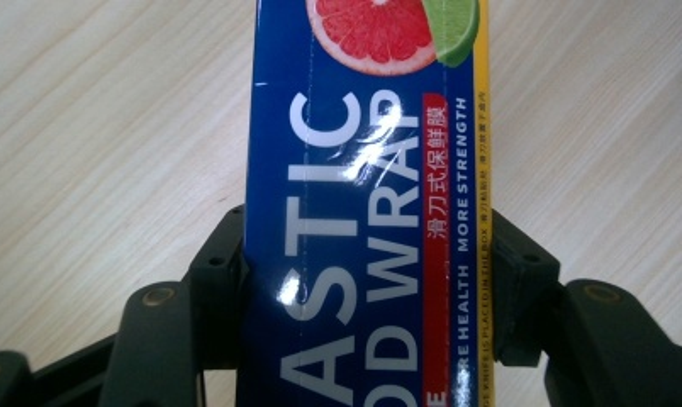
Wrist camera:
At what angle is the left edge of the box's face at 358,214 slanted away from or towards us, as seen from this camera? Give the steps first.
Normal (right, down, forward): x=0.02, y=-0.11, z=-0.99
Result: 4° towards.
